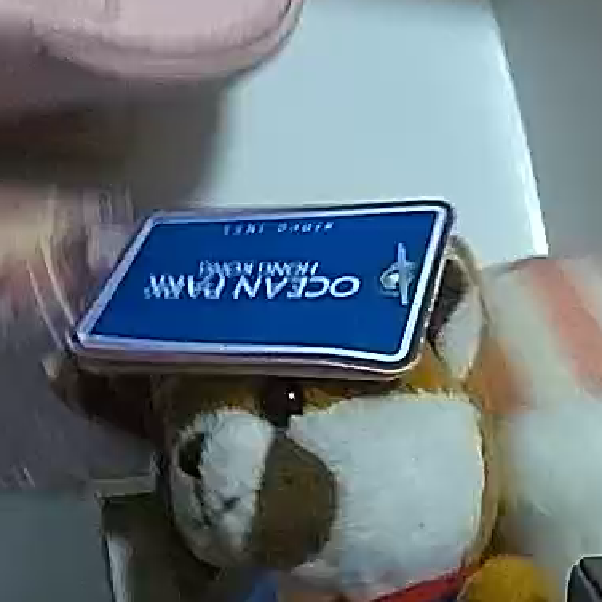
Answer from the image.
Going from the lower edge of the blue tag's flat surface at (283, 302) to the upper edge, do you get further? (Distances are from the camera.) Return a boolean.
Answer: true
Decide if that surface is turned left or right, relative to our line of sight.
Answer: left
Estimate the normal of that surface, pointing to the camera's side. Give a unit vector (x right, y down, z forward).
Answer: (-0.29, -0.66, -0.70)
